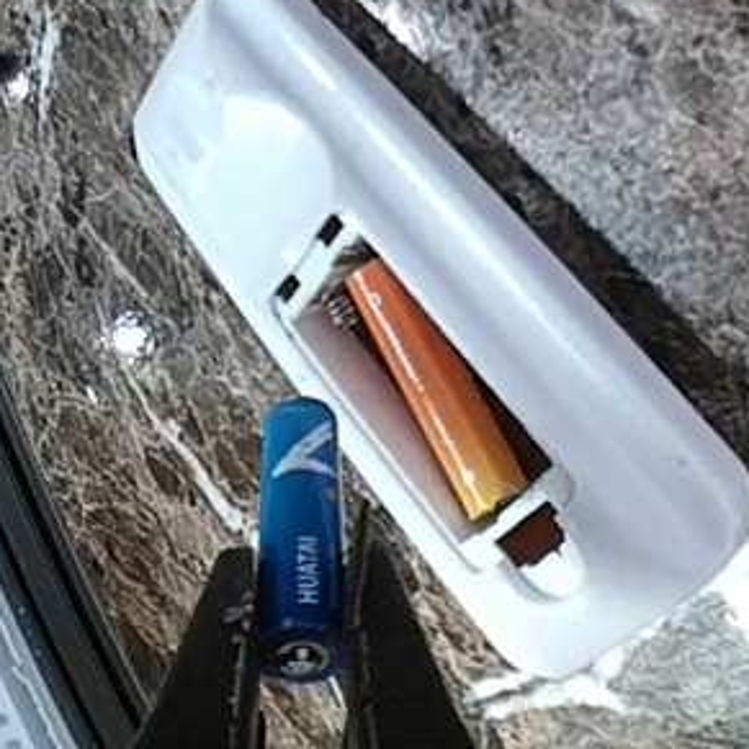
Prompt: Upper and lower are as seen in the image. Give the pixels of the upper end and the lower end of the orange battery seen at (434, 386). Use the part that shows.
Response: (365, 264) and (503, 507)

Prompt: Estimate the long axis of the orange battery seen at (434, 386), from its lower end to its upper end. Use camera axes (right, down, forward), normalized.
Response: x=-0.48, y=-0.87, z=0.12

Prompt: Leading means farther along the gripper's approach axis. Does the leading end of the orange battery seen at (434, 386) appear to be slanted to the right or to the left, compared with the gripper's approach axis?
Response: left

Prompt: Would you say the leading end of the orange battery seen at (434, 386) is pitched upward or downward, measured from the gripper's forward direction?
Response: up

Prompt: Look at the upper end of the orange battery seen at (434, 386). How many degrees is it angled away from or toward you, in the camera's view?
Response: 4 degrees away

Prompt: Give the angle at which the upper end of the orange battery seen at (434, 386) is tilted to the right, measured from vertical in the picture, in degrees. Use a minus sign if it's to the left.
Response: -30

